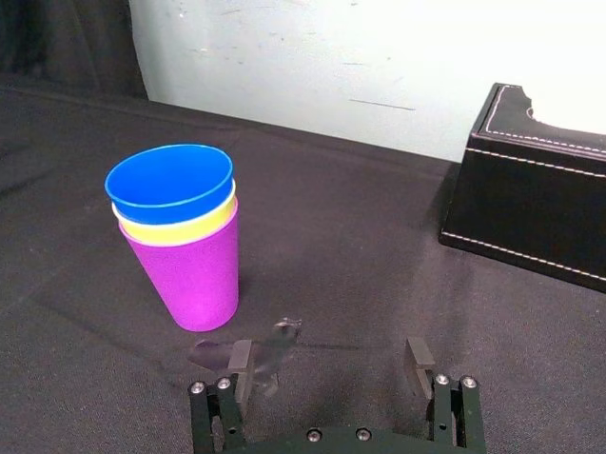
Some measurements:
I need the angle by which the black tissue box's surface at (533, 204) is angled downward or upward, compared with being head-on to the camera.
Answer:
30° downward.
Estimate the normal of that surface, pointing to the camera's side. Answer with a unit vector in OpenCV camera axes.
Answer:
(-0.49, 0.55, -0.68)
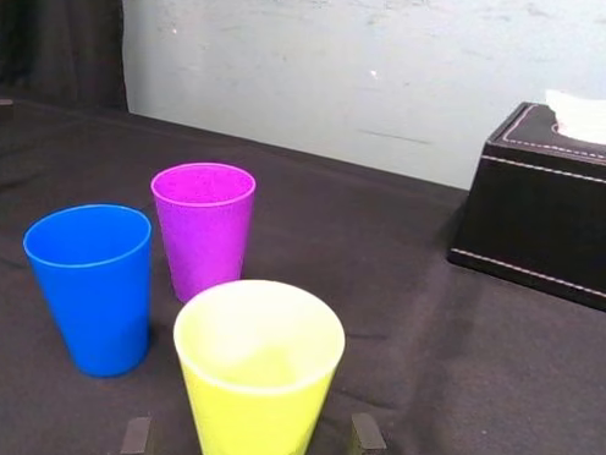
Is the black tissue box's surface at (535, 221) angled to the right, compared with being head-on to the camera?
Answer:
No.
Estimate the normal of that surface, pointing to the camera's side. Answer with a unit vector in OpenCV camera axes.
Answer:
(-0.49, 0.38, -0.78)
